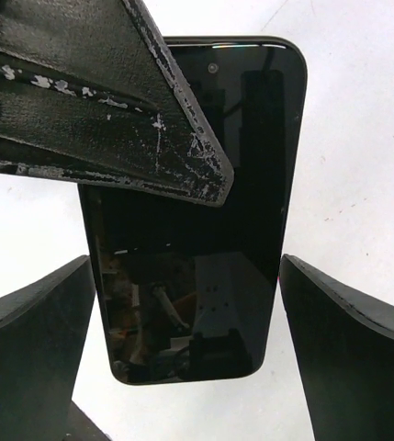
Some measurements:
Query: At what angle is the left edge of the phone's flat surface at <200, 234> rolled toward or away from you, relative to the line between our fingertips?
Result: Toward by 3 degrees.
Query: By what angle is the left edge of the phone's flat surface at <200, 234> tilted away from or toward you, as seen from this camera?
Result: Toward by 5 degrees.
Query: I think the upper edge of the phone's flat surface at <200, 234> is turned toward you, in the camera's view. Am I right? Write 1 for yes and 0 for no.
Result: 1
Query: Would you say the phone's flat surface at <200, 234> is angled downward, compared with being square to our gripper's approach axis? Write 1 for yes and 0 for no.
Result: 0
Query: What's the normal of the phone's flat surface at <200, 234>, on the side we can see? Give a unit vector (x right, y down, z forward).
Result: (0.06, 0.46, -0.89)
